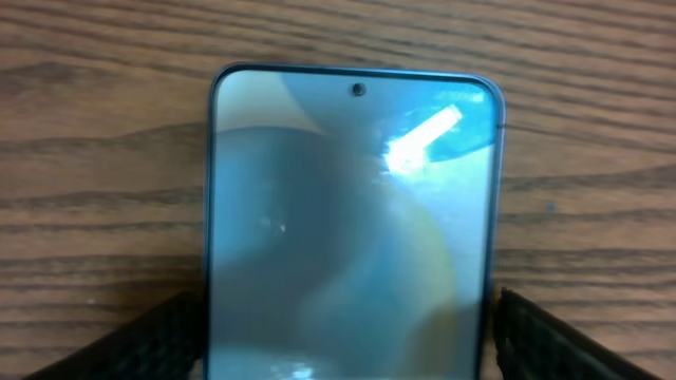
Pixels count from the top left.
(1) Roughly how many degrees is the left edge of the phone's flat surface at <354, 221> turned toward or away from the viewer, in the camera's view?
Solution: toward by 4 degrees
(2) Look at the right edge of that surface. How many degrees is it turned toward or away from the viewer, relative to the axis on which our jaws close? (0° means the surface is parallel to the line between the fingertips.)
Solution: away by 2 degrees
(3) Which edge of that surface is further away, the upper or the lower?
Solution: lower
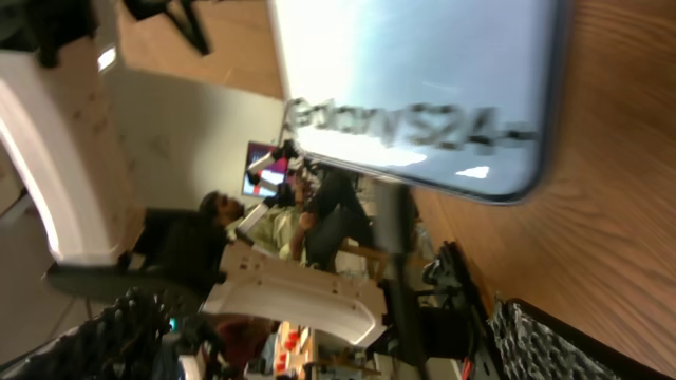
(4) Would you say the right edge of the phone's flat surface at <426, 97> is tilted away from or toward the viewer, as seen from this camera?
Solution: toward
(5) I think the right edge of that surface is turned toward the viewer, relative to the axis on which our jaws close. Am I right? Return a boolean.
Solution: true
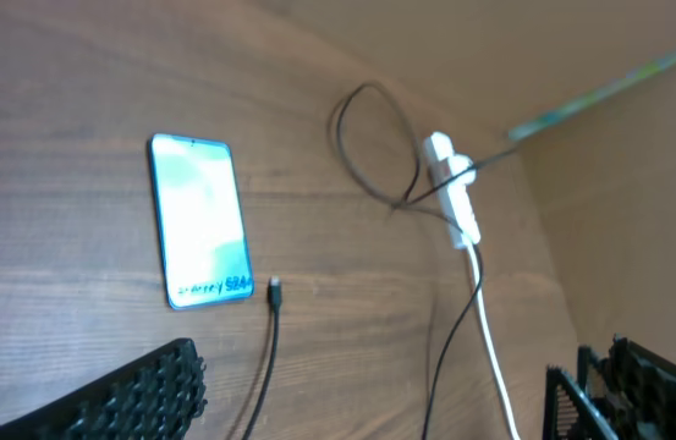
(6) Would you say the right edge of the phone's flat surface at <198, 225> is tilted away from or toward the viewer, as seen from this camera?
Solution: away
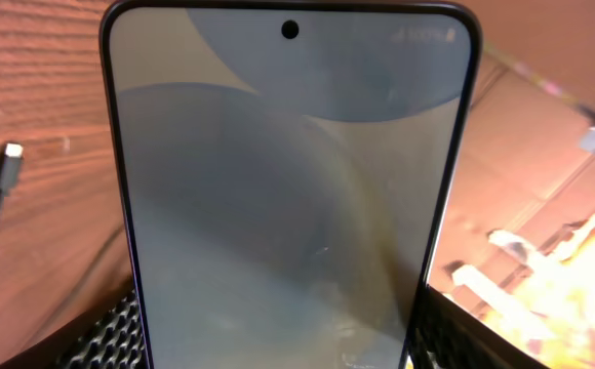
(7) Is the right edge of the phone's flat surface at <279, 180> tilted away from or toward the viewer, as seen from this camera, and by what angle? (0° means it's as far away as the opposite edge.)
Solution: 0 degrees
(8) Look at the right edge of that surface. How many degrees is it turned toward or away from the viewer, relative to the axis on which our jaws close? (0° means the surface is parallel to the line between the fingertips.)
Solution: toward by 2 degrees
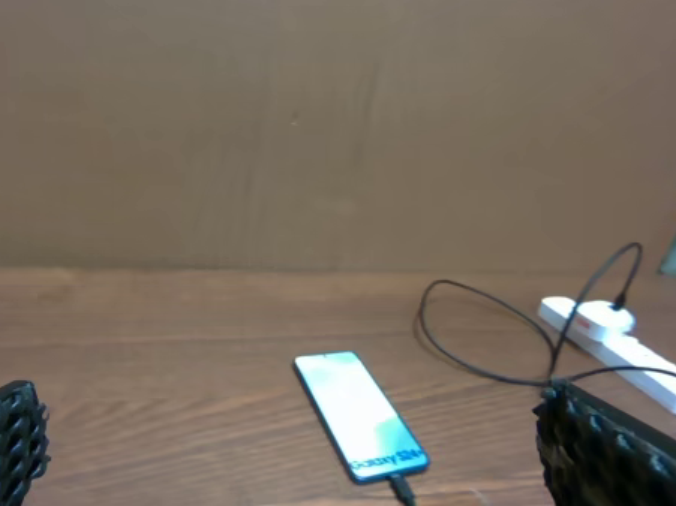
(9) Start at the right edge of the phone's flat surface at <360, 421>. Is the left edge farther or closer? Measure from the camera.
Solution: closer
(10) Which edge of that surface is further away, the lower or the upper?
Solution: upper
